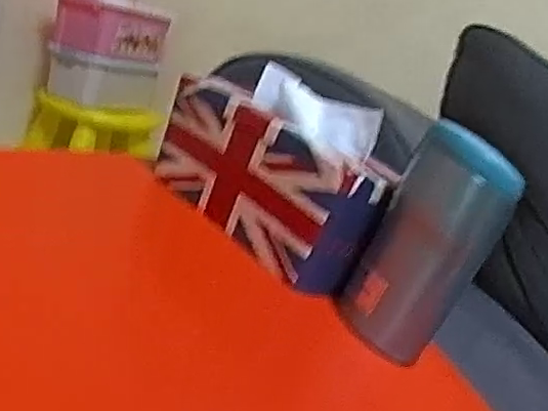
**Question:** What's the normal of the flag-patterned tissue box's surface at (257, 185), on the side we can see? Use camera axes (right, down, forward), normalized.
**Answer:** [-0.65, -0.06, -0.76]

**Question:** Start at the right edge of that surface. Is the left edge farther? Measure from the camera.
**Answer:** Yes

